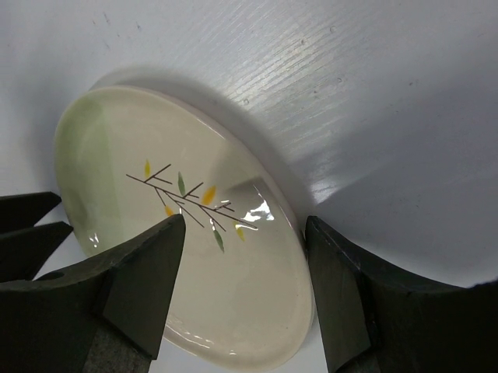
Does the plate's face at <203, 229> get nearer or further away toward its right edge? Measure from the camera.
Nearer.
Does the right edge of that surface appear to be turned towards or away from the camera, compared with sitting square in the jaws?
Towards.
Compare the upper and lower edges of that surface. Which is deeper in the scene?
Lower.
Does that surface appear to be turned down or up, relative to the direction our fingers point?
Up.
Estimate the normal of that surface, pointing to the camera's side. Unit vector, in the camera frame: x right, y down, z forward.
x=-0.47, y=0.43, z=-0.77
